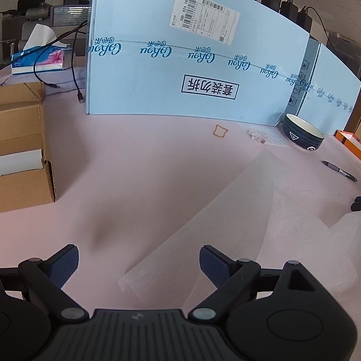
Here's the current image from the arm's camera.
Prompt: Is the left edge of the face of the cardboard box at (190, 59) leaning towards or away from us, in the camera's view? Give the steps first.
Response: Normal (right, down, forward): (0.34, 0.65, -0.68)
Result: Towards

